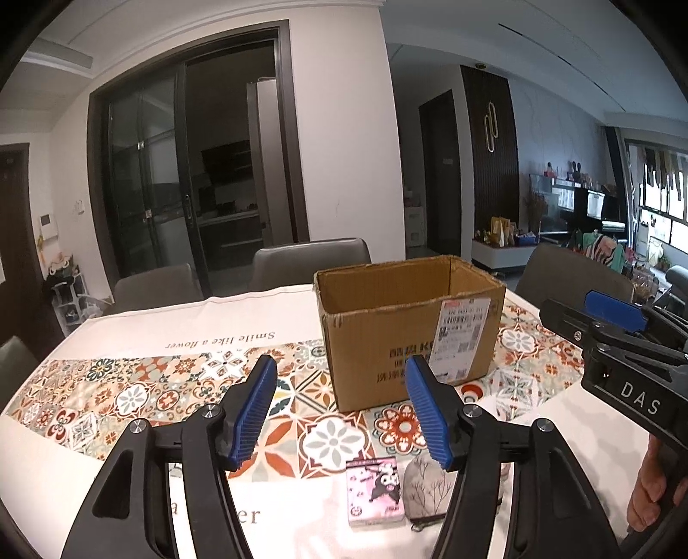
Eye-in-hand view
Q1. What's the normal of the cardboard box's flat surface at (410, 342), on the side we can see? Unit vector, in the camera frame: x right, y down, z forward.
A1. x=0.16, y=0.35, z=-0.92

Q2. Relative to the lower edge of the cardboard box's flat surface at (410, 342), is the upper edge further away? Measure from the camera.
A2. no

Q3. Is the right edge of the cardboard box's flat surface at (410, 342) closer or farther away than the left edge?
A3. farther away

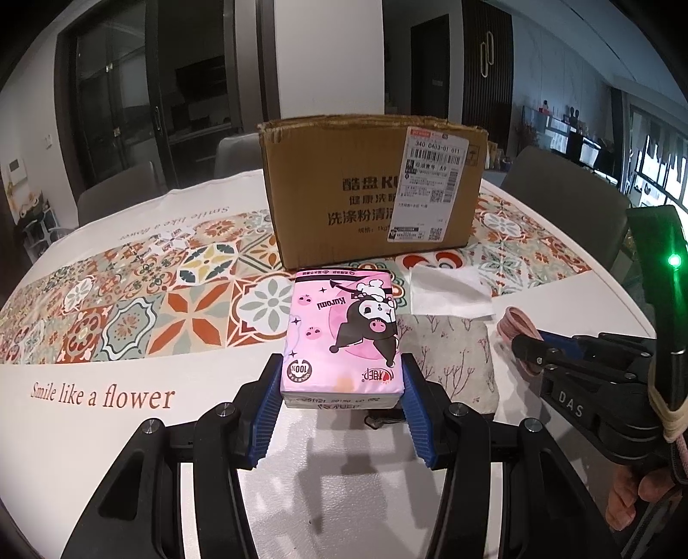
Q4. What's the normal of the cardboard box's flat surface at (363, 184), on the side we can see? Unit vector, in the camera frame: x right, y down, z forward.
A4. x=0.22, y=0.62, z=-0.76

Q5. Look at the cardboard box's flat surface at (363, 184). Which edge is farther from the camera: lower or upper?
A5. lower

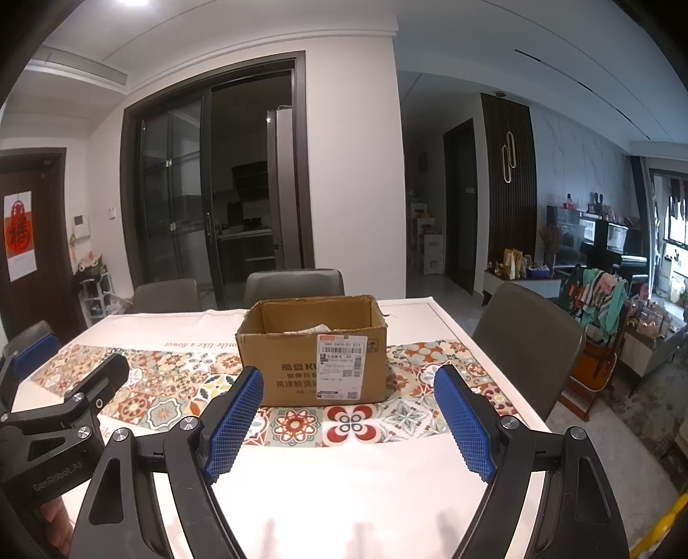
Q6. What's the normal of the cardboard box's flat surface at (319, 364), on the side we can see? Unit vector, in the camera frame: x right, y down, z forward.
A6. x=0.04, y=0.29, z=-0.96

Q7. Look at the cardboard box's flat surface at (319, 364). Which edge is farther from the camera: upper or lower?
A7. lower

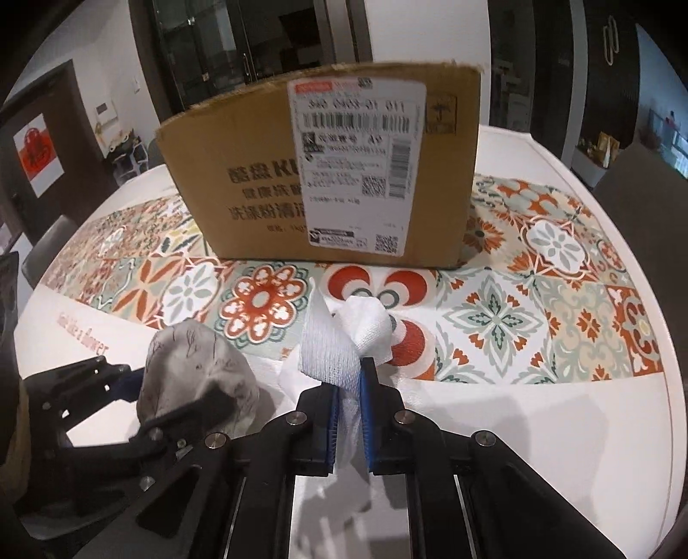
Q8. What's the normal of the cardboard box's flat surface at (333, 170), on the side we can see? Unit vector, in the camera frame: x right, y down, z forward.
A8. x=-0.21, y=0.75, z=-0.63

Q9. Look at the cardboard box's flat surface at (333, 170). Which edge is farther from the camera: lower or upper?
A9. lower

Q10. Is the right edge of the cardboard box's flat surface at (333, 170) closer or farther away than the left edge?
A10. closer

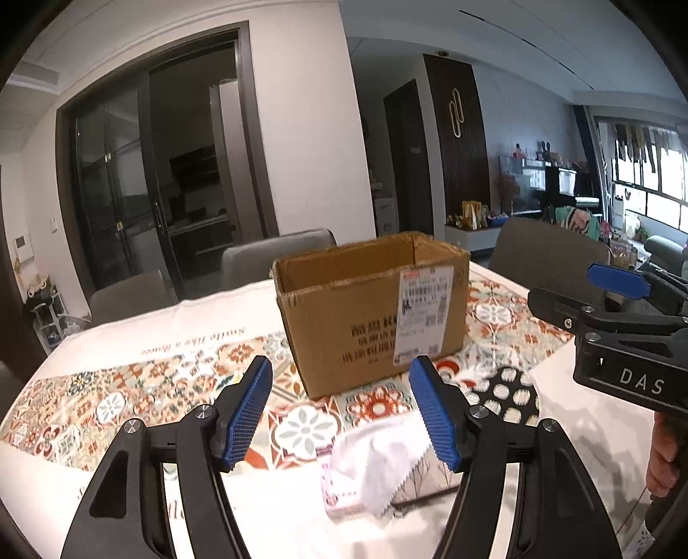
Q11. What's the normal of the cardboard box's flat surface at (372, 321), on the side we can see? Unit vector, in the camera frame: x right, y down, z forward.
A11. x=0.27, y=0.34, z=-0.90

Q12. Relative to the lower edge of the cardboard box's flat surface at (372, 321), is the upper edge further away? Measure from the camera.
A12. no

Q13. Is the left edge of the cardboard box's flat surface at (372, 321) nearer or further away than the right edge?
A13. nearer

